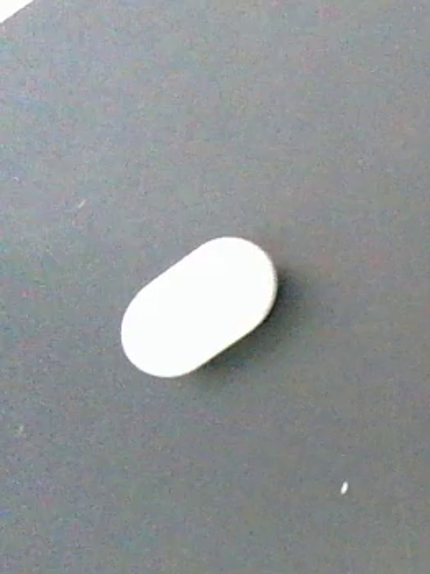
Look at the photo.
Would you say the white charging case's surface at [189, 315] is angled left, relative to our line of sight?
yes
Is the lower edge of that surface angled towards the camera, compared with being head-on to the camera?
yes
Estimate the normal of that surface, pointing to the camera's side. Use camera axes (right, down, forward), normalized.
x=-0.69, y=-0.16, z=-0.71
